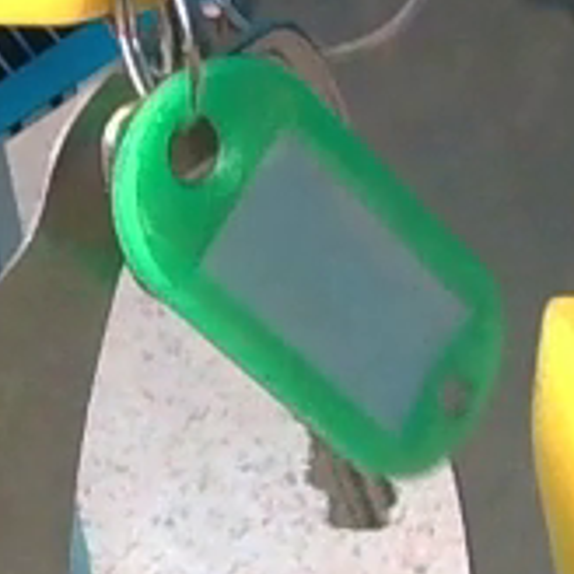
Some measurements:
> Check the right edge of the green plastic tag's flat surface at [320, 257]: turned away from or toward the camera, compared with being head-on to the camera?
away from the camera
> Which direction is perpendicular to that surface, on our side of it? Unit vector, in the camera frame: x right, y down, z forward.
x=0.50, y=0.26, z=-0.82
